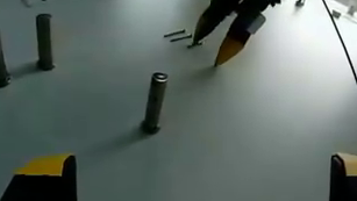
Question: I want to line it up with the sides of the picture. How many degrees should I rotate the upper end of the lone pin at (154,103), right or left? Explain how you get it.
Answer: Ends: upper (161,72); lower (148,134)
Result: Turn it 11° left

